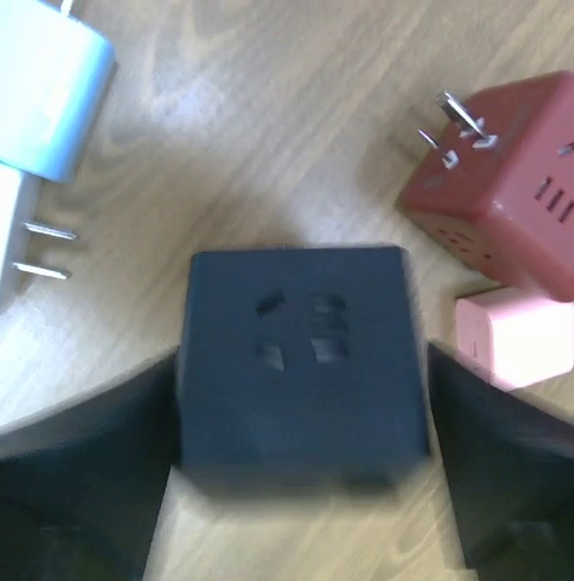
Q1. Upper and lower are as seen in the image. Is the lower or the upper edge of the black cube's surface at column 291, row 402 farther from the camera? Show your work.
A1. Normal (right, down, forward): [-0.01, -0.49, -0.87]
Result: the upper edge

